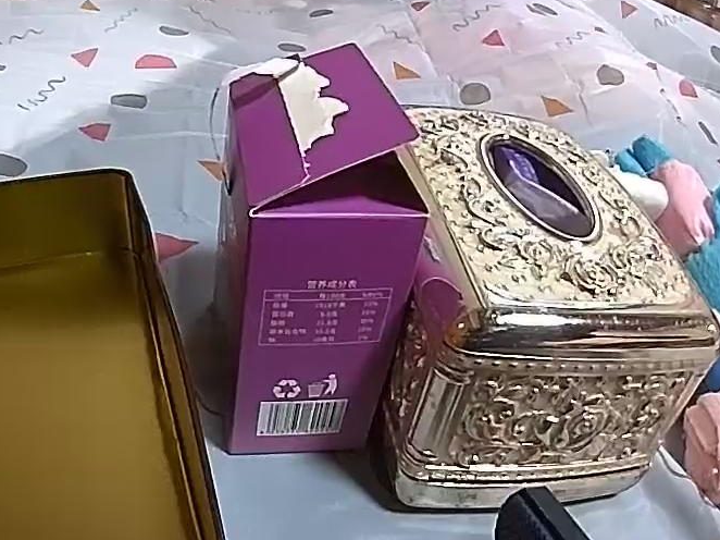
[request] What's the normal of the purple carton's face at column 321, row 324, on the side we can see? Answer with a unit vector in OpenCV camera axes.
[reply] (0.24, 0.59, -0.77)
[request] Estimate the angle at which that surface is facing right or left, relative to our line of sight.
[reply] 15 deg right
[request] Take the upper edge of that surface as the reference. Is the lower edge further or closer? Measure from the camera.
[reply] Further
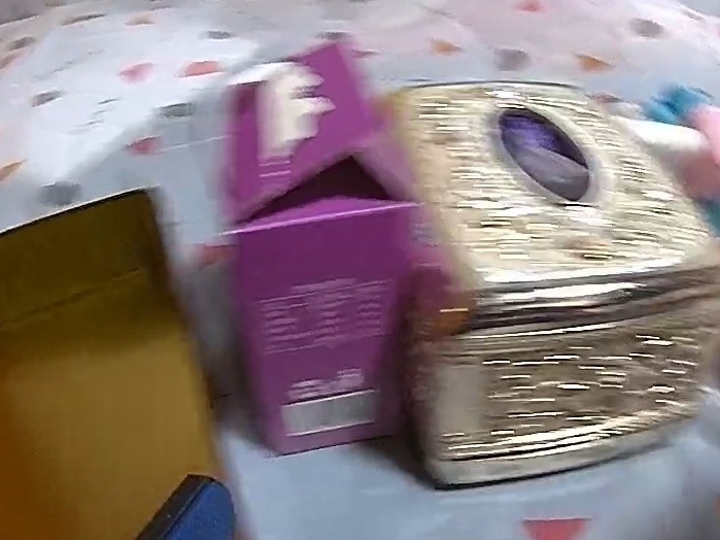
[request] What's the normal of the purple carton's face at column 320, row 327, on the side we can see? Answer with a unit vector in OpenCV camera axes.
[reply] (0.21, 0.61, -0.77)
